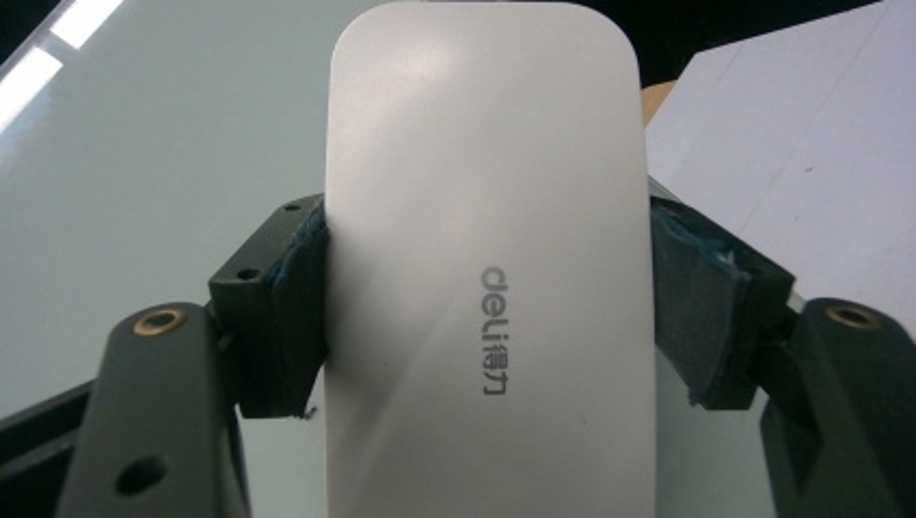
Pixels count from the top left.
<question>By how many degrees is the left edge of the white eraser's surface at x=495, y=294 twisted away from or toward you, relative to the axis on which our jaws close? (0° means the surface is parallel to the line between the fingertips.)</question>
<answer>0°.</answer>
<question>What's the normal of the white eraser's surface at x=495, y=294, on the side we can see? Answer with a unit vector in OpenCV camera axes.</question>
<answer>[0.00, -0.08, -1.00]</answer>
